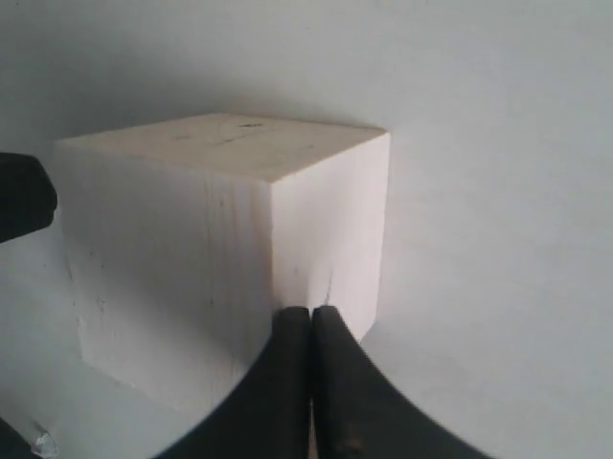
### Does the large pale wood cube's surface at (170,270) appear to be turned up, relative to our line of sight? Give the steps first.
Normal (right, down, forward): (-0.49, 0.27, -0.83)
Result: No

